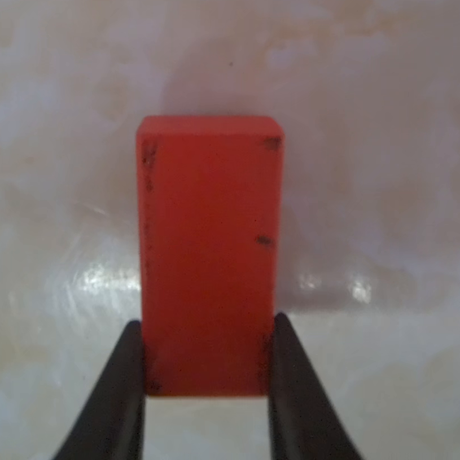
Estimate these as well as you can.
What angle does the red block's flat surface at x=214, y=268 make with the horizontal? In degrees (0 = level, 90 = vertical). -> 5 degrees
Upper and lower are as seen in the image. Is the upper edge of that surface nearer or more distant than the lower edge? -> Nearer
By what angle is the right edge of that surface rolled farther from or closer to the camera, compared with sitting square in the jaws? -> 0 degrees
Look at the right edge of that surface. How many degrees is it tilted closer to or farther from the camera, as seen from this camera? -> Farther by 3 degrees
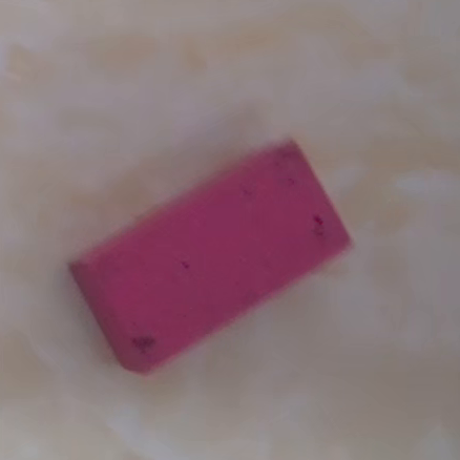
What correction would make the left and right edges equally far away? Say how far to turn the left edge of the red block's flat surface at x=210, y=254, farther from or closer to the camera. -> Turn it farther from the camera by 29 degrees
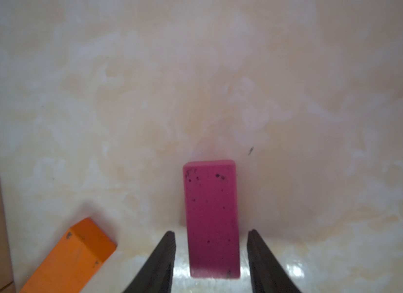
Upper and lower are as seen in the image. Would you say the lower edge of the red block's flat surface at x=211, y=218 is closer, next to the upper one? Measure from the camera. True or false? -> False
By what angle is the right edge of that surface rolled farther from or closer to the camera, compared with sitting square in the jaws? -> Closer by 5 degrees
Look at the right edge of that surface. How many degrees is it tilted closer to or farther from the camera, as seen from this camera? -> Closer by 5 degrees
